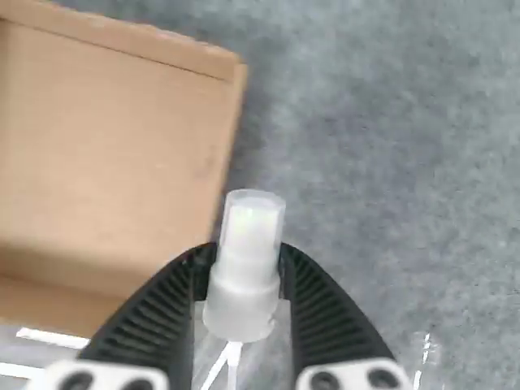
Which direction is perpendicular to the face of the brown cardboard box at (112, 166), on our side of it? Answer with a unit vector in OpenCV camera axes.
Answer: x=0.04, y=0.12, z=-0.99
